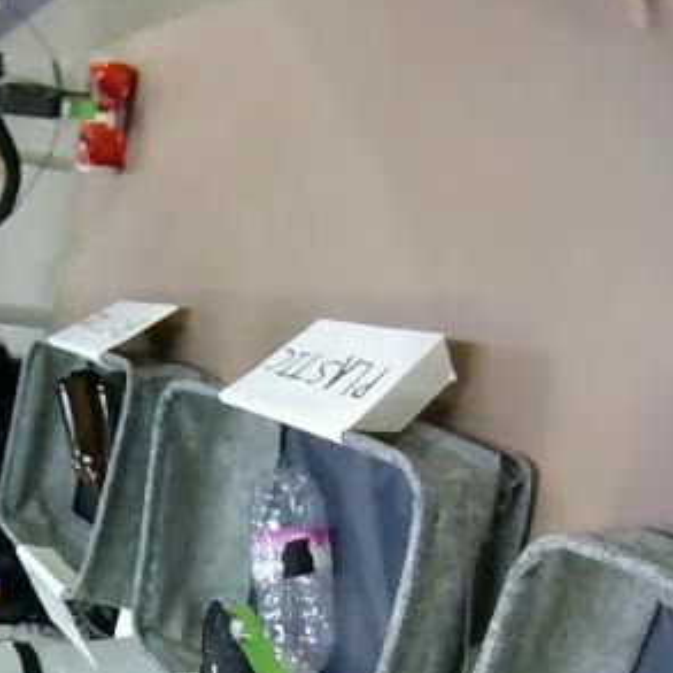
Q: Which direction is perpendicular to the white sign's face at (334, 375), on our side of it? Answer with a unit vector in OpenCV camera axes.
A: (-0.36, -0.84, -0.42)
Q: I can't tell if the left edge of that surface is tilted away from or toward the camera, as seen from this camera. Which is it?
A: away from the camera
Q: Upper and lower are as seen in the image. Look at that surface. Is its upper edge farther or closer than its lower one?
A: farther
